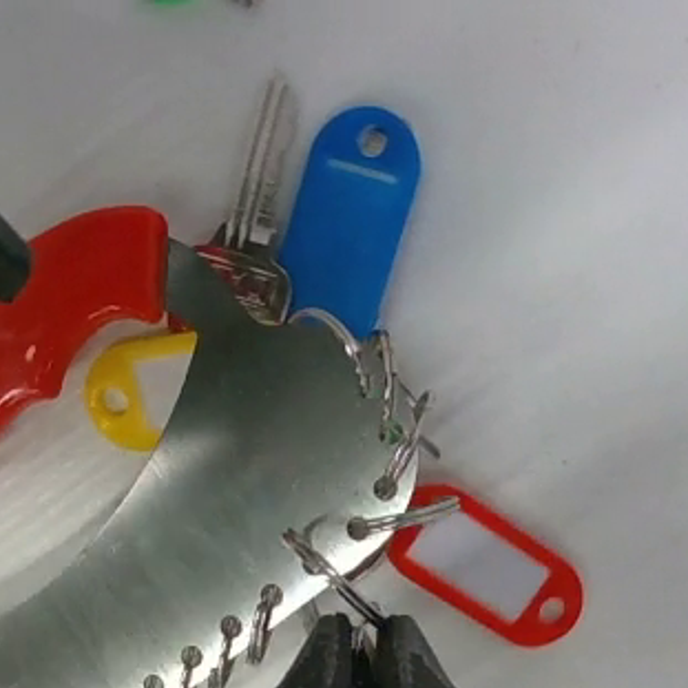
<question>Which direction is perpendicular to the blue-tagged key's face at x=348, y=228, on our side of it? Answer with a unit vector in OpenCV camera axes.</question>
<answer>[-0.10, -0.02, -0.99]</answer>
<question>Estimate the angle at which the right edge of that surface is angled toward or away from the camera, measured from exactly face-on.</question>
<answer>5 degrees toward</answer>
